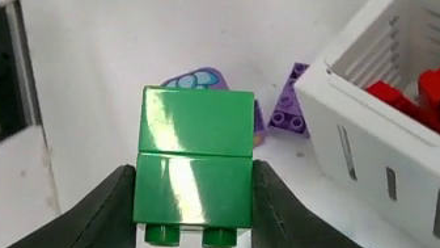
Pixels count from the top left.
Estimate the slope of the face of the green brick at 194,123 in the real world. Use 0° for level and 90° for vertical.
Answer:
23 degrees
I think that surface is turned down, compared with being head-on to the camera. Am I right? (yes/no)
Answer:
no
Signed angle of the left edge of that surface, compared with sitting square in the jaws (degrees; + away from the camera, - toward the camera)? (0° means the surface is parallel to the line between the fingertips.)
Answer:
-2
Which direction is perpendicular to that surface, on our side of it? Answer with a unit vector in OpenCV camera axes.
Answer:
x=0.03, y=-0.28, z=-0.96
